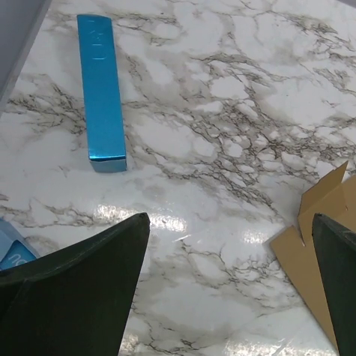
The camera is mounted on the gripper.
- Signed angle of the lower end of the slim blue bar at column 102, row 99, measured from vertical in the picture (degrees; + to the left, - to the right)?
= -6
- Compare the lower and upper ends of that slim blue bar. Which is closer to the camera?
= lower
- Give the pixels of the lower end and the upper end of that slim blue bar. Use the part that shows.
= column 109, row 173 and column 94, row 14
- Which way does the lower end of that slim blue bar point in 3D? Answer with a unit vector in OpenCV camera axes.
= [0.13, 0.97, -0.22]
